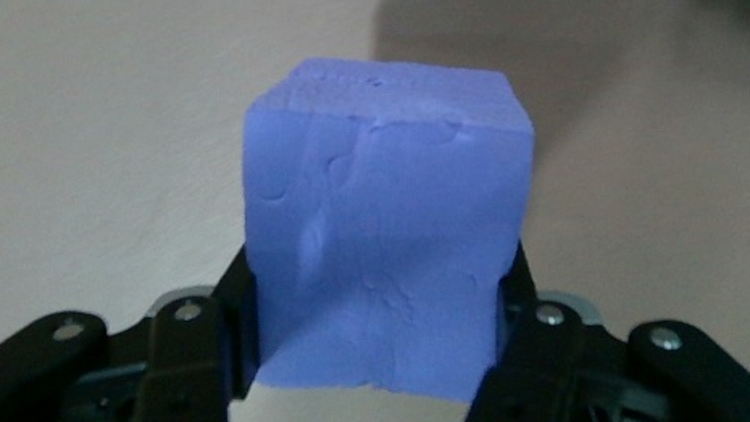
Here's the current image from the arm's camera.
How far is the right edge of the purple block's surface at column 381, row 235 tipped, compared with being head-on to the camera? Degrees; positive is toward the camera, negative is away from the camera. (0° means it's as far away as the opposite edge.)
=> 5
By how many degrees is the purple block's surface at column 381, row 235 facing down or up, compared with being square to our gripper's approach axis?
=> Down by 2°
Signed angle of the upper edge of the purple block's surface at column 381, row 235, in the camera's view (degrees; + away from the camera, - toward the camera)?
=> -25
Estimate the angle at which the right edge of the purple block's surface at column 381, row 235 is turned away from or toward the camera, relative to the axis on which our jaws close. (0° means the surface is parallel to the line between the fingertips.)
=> Toward by 1°
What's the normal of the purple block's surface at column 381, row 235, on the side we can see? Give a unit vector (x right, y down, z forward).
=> x=-0.08, y=0.38, z=-0.92
